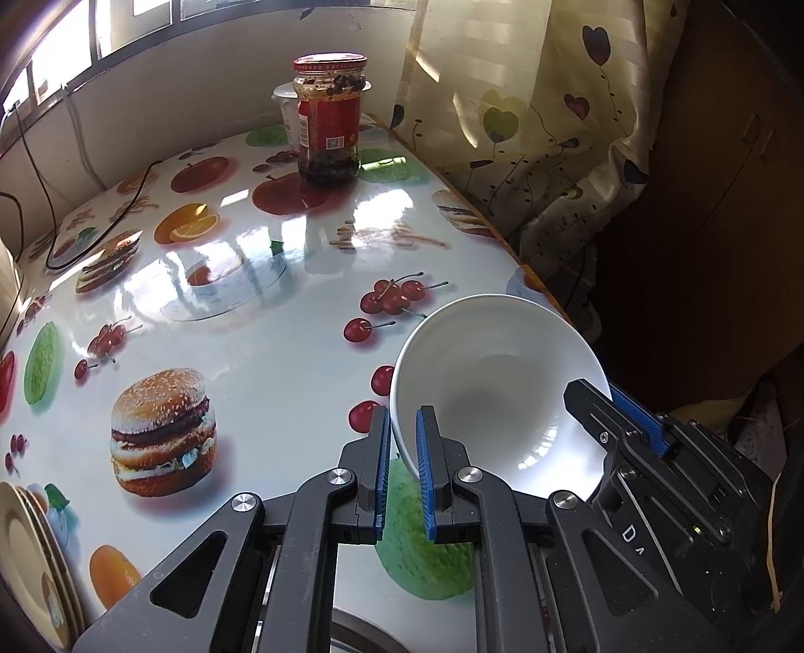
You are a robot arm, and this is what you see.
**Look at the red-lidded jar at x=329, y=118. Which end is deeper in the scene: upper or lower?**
Lower.

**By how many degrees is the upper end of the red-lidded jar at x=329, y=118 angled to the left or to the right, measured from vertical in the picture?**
Right by 2°.

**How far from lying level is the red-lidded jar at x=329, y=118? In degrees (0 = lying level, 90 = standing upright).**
88°.

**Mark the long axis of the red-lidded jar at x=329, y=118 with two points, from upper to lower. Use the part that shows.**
x=332, y=53 and x=328, y=185

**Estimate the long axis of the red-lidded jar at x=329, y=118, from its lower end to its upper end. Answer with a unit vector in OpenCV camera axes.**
(0.14, -0.56, -0.82)

